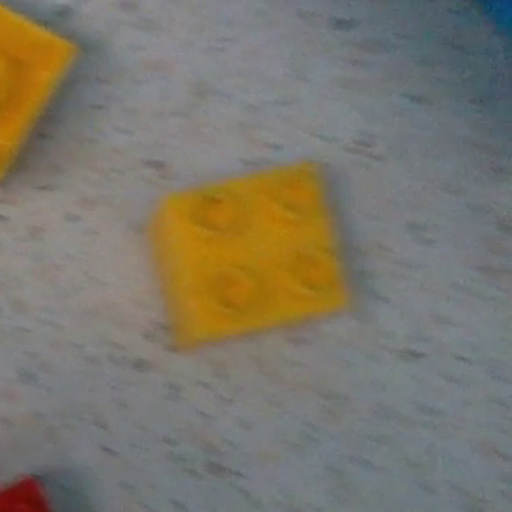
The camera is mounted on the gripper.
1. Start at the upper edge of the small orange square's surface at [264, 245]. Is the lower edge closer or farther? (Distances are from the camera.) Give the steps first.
Normal (right, down, forward): x=0.31, y=-0.26, z=-0.91
Result: closer
